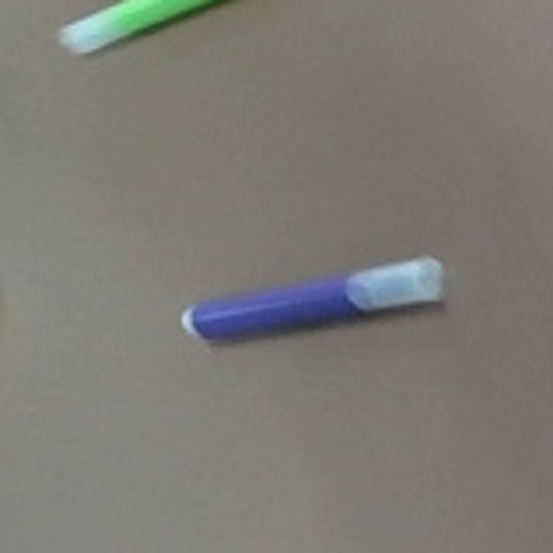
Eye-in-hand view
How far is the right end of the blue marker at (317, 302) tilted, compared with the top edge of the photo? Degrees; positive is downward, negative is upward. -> -11
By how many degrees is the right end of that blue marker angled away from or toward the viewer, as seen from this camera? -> 45 degrees toward the viewer.
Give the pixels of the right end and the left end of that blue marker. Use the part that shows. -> (444, 278) and (184, 326)
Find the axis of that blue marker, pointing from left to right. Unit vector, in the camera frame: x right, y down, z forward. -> [0.68, -0.14, -0.72]
